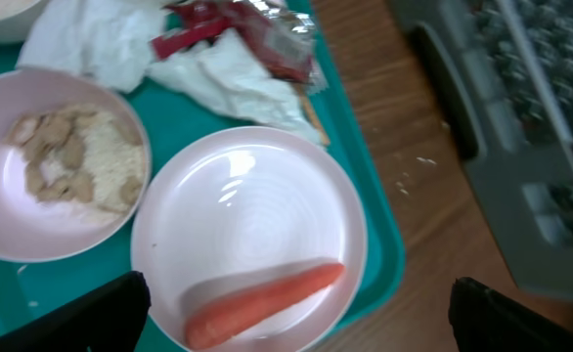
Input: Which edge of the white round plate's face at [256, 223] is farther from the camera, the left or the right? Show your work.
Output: Normal (right, down, forward): [0.26, -0.09, -0.96]
Result: right
